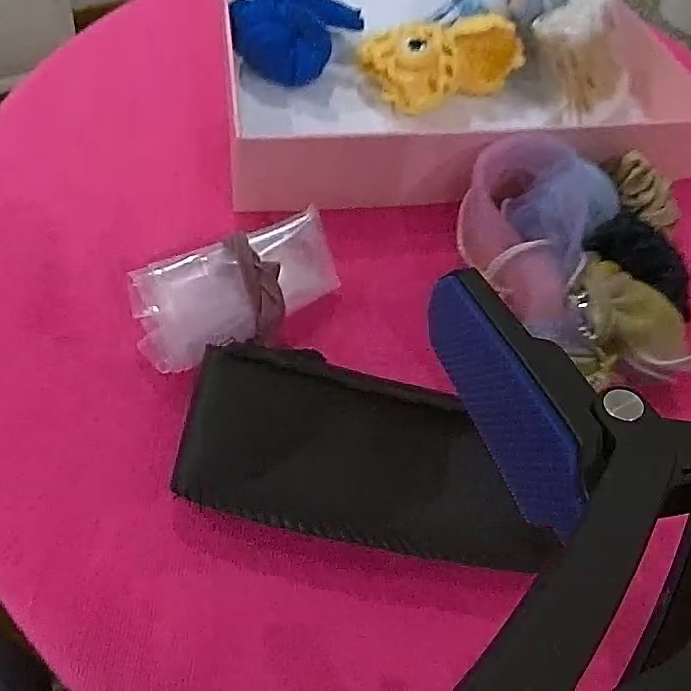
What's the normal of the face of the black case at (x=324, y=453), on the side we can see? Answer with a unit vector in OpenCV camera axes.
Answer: x=0.09, y=-0.22, z=-0.97
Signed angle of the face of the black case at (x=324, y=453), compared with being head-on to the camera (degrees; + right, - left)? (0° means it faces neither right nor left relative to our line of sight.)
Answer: 4
